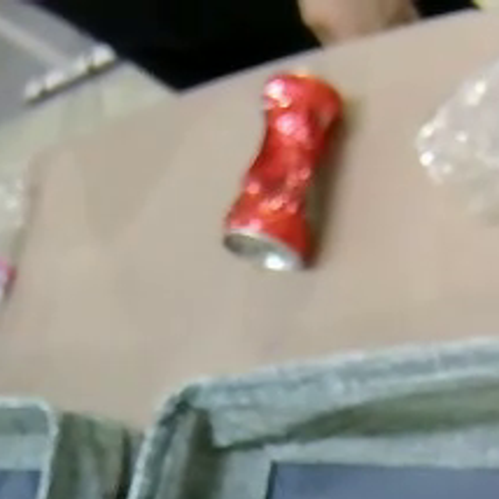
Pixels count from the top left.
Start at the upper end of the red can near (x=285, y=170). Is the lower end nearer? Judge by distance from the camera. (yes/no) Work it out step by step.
Ends: lower (x=258, y=265); upper (x=311, y=75)
Axis, upper to lower (right, down, forward): (-0.27, 0.91, -0.31)
Result: Yes

